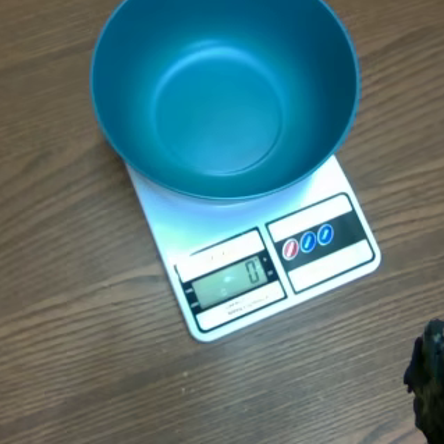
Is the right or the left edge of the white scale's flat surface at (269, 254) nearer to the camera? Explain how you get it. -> Normal (right, down, forward): [0.09, -0.12, -0.99]
Result: left
